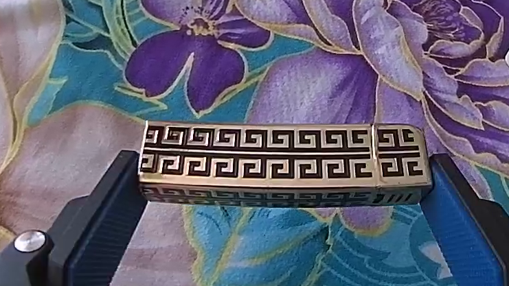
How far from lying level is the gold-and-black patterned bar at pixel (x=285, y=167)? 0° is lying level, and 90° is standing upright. 2°
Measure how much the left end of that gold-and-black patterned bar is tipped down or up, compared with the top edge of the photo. 0°
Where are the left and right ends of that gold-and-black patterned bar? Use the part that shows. (x=140, y=161) and (x=430, y=163)
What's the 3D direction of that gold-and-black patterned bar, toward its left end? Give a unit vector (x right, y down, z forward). x=-1.00, y=-0.02, z=0.06
